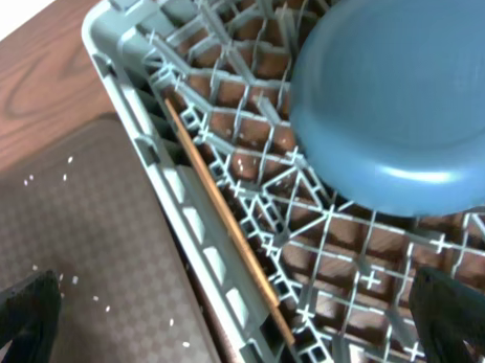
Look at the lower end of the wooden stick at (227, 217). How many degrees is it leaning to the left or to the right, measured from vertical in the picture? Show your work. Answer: Ends: lower (294, 342); upper (165, 100)
Result: 28° right.
